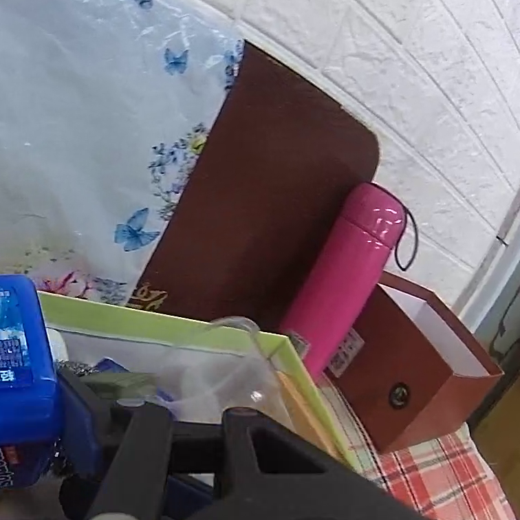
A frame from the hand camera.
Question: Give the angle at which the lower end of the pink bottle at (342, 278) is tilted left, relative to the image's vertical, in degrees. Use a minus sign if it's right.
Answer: 26

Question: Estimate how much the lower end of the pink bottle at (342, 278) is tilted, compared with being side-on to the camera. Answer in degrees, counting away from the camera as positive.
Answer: 2

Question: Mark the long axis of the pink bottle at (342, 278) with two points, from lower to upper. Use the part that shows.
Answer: (296, 366) and (381, 187)

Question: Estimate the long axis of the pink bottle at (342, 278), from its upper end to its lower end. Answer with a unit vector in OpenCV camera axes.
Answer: x=-0.45, y=0.89, z=0.07

